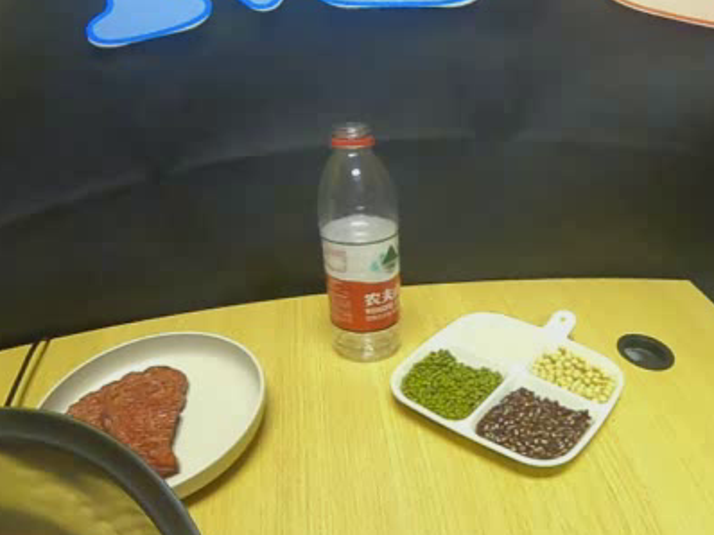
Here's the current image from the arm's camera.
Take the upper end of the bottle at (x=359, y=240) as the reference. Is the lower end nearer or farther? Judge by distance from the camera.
Farther.
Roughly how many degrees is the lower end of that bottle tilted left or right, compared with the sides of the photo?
Right by 5°.
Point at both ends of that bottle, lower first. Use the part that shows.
(x=368, y=360) and (x=347, y=122)
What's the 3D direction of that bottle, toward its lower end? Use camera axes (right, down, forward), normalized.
x=0.06, y=0.96, z=0.26
